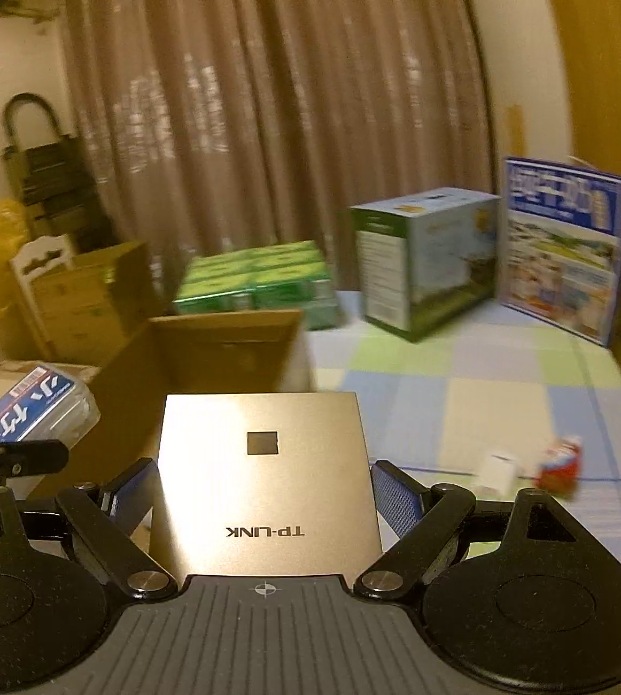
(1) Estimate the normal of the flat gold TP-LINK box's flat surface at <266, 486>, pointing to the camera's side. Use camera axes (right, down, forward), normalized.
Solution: [0.09, -0.70, -0.71]
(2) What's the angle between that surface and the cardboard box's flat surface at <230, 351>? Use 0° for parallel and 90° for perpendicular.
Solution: 77°
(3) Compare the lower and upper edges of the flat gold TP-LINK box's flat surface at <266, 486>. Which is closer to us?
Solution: the lower edge
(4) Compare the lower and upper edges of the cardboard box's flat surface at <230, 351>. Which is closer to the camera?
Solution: the upper edge
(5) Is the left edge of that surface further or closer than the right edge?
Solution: further
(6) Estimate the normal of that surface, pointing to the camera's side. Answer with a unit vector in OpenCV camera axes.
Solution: [-0.15, 0.51, -0.84]
